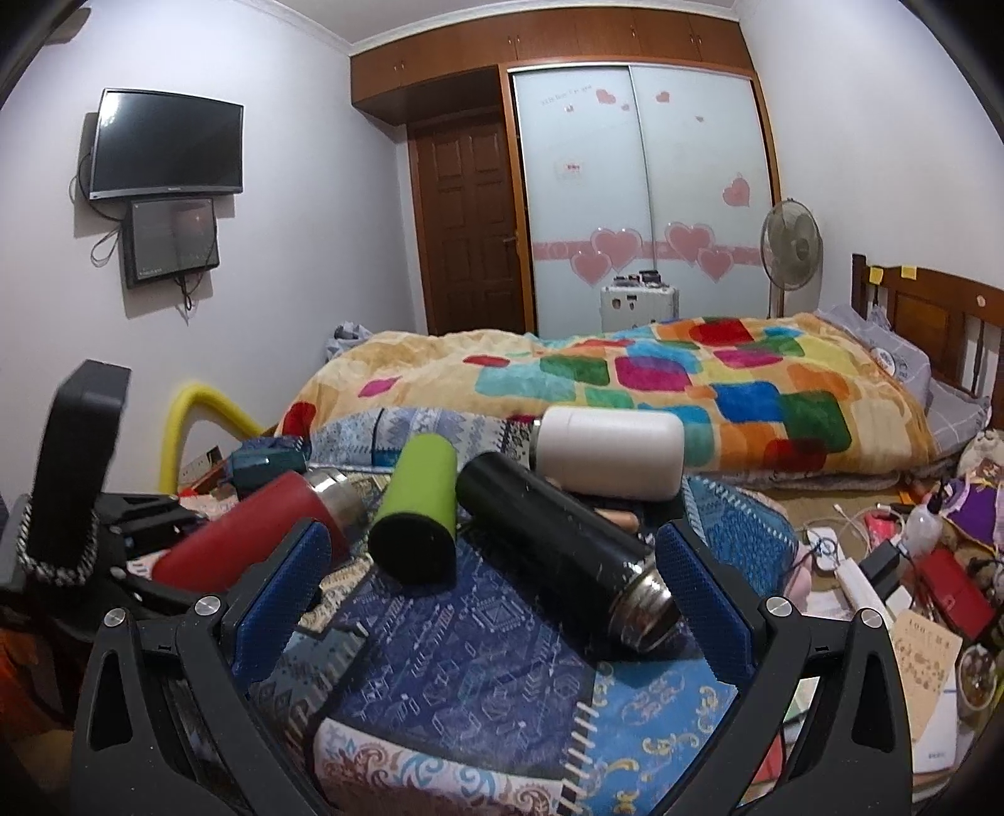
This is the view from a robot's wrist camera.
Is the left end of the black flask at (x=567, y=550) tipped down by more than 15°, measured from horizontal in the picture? no
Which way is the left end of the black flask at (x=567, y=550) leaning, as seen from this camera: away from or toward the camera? away
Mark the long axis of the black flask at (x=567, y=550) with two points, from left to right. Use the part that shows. (x=466, y=464) and (x=670, y=631)
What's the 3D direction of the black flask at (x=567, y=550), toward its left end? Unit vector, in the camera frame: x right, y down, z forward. [-0.52, -0.27, 0.81]
